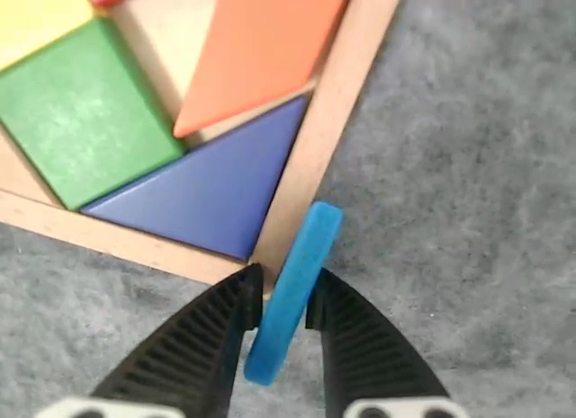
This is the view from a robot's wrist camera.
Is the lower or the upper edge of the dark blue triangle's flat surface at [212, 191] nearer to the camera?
The upper edge
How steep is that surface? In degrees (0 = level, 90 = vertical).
3°
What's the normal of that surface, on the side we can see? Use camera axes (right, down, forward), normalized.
[0.02, 0.38, -0.92]
